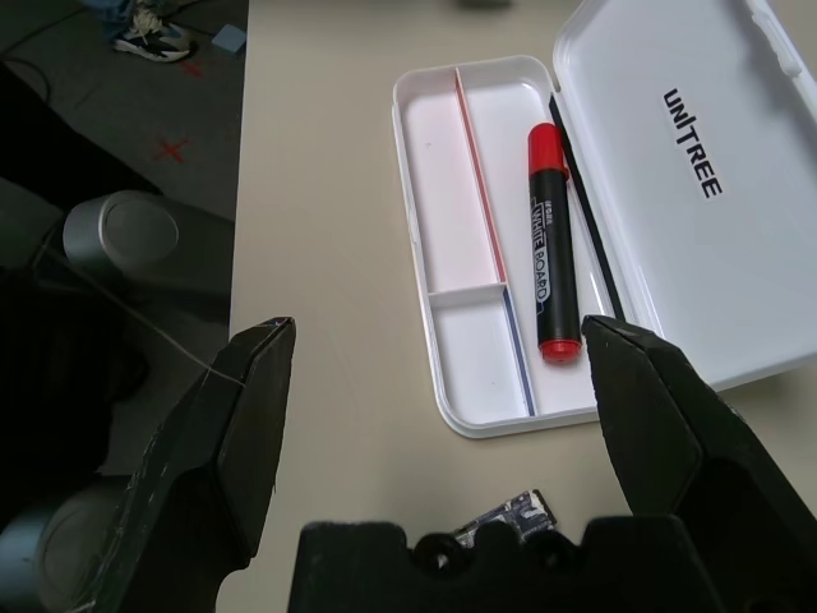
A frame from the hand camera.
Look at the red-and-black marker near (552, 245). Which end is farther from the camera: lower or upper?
Upper
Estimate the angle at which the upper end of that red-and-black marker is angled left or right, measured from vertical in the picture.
Left by 5 degrees
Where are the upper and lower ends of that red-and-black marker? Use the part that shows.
(542, 123) and (561, 362)
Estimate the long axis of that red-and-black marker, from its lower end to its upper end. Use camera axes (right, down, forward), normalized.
[0.04, -0.93, 0.36]
